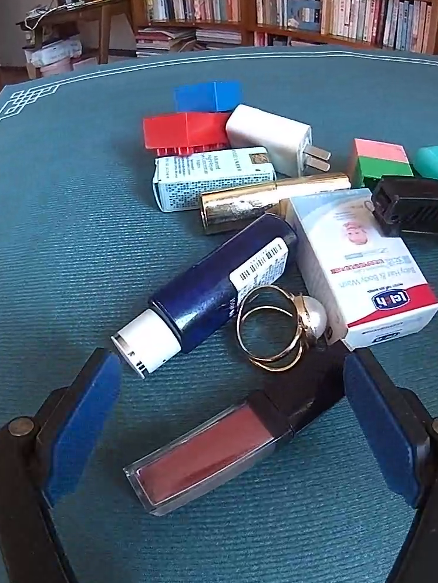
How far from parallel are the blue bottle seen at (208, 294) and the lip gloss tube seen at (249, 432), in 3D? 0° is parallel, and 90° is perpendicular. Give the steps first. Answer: Ends: left (127, 363); right (289, 225)
Axis, right to left (right, down, forward): [-0.73, 0.63, -0.27]
Other ends: right (351, 354); left (139, 500)
Other axis, left to right: [0.83, -0.49, 0.27]
Result: 10 degrees.
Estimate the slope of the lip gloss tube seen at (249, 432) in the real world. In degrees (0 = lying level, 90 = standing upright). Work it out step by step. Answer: Ends: left (139, 500); right (351, 354)
Axis, right to left (right, down, forward): [-0.83, 0.49, -0.27]
Up: [-0.06, -0.59, -0.81]
Result: 1 degree.
